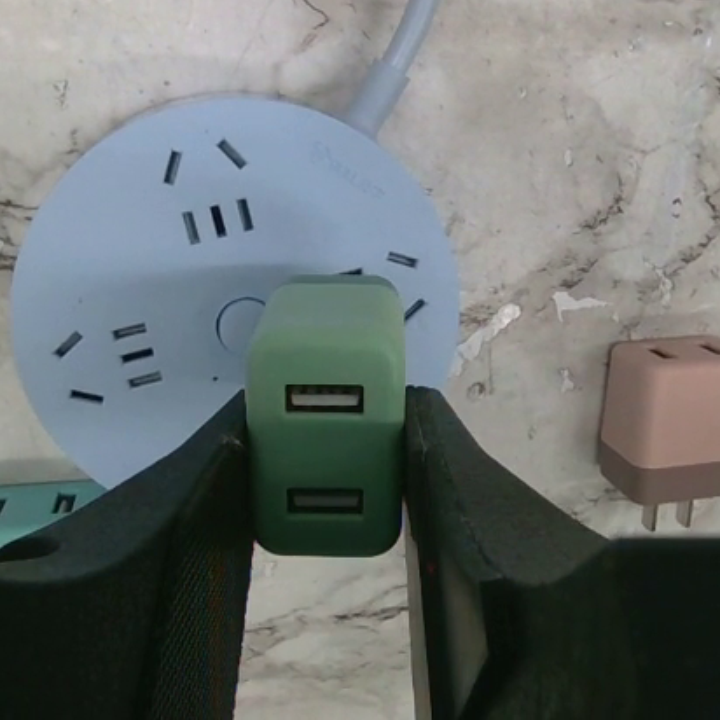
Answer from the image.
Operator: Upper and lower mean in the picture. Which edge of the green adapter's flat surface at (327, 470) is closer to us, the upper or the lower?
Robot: Upper
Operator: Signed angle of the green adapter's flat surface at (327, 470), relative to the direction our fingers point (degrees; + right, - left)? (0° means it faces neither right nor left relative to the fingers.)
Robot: 2
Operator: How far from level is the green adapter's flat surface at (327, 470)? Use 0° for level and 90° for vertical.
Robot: 10 degrees
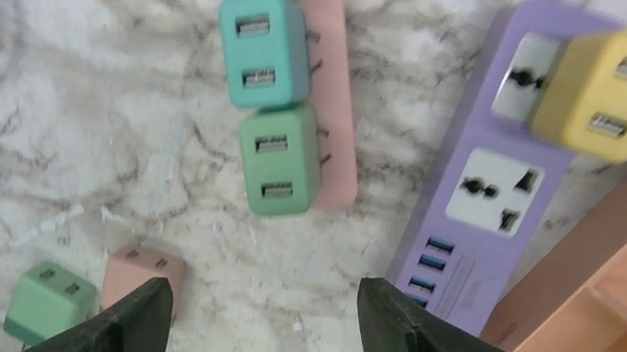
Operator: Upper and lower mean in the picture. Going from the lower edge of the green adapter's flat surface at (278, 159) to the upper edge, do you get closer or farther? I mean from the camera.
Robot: Closer
